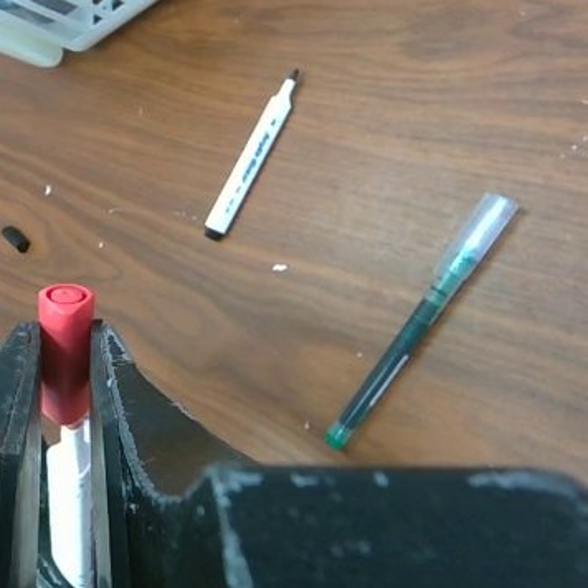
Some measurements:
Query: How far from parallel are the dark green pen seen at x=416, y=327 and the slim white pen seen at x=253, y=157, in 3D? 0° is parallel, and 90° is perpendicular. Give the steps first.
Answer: Ends: upper x=505, y=197; lower x=333, y=448
Axis, lower to upper (right, down, forward): [0.51, -0.85, -0.14]
Other ends: upper x=298, y=71; lower x=211, y=238
Other axis, lower to upper: [0.47, -0.88, -0.09]
Result: 4 deg
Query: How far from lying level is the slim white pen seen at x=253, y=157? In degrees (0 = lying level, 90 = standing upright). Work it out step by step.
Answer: Ends: lower x=211, y=238; upper x=298, y=71
Axis, upper to lower (right, down, forward): [-0.47, 0.88, 0.09]
Up: [-0.48, -0.16, -0.86]
Result: 1 deg
